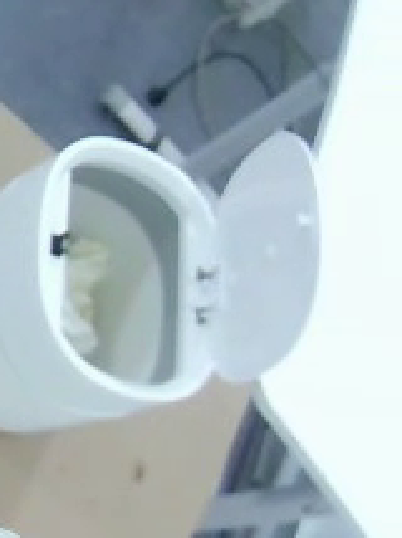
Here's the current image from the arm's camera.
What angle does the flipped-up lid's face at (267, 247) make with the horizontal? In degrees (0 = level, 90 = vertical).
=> 72 deg
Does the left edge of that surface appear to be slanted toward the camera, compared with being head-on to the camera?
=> no
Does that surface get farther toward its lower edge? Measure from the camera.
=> no
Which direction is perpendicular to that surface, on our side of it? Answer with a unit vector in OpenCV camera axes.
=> (-0.89, -0.09, -0.44)
